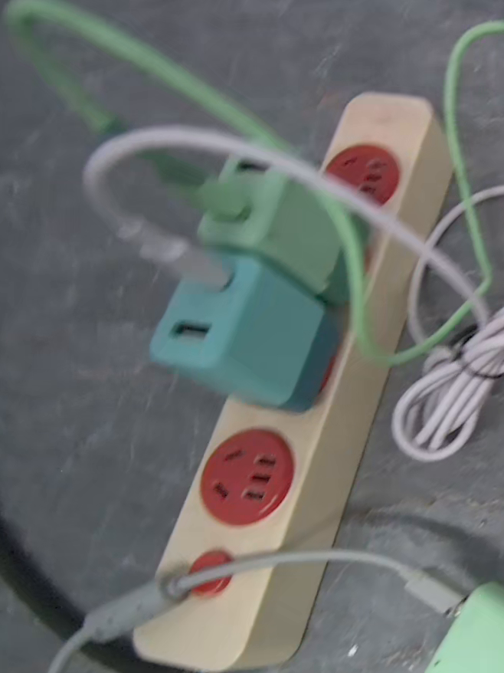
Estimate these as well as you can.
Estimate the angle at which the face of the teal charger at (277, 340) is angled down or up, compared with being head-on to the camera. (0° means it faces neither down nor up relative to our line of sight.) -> Down by 8°.
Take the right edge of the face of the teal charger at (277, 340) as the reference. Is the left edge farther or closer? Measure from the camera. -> Closer.
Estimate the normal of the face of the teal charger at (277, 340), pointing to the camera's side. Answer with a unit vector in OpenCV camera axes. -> (0.68, 0.09, -0.73)
